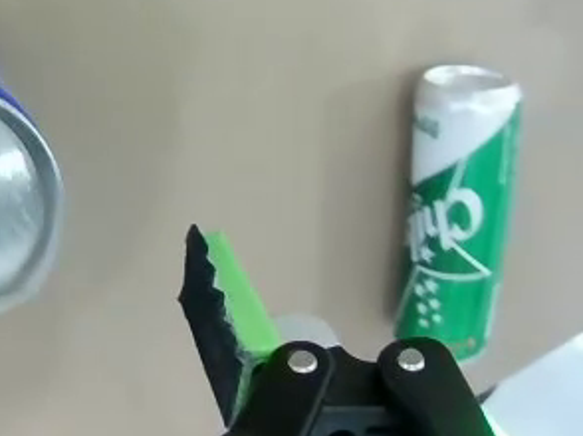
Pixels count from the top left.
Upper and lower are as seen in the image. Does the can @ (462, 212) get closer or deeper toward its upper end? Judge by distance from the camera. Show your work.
Ends: upper (472, 66); lower (437, 357)
Axis, lower to upper (right, down, forward): [0.02, -0.92, -0.40]
Result: Closer.
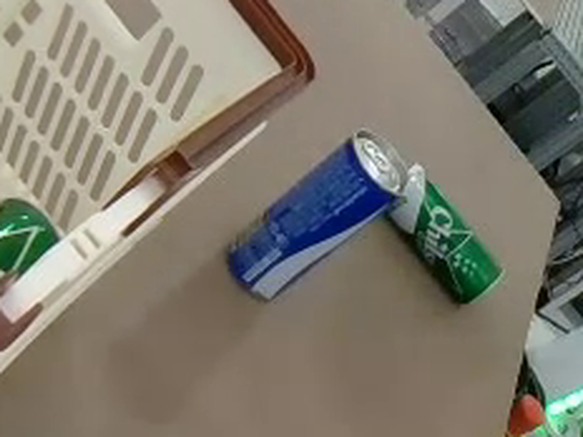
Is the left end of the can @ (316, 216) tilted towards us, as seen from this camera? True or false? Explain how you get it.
Ends: left (238, 281); right (395, 152)
Axis, right to left (right, down, forward): [-0.66, 0.55, 0.50]
Result: False.
